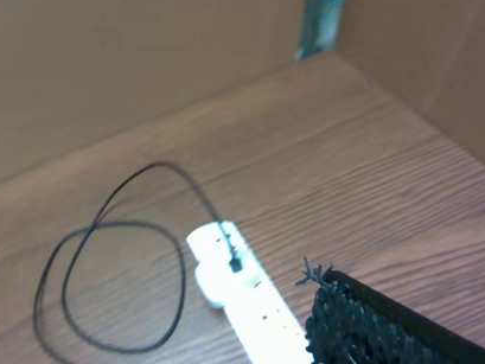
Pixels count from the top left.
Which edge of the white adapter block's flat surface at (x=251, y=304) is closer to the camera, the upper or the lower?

Lower

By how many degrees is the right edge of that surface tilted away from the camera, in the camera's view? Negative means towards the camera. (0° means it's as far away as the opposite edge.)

2

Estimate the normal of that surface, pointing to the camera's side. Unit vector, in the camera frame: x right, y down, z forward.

[0.00, -0.58, -0.81]

